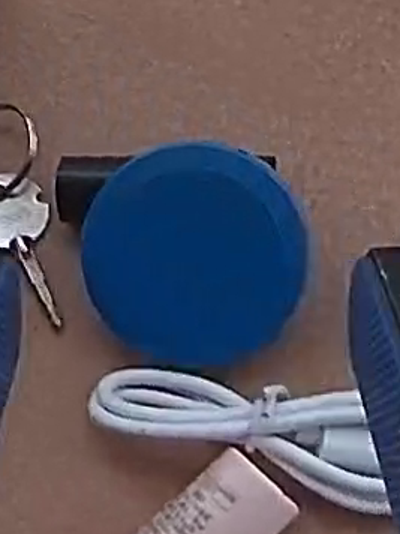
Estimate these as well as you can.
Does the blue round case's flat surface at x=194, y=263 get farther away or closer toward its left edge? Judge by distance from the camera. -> Farther away
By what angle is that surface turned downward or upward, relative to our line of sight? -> Downward by 9 degrees
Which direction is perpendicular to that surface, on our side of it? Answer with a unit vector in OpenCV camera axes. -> [-0.13, 0.16, -0.98]
